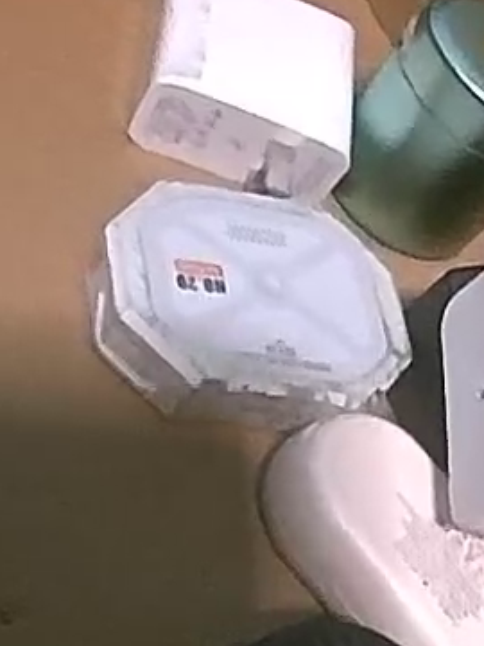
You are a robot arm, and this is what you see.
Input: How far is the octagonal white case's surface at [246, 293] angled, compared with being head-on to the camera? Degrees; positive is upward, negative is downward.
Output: 32
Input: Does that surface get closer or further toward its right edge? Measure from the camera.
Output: further
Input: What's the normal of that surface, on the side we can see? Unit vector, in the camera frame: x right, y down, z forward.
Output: x=0.37, y=-0.46, z=-0.81
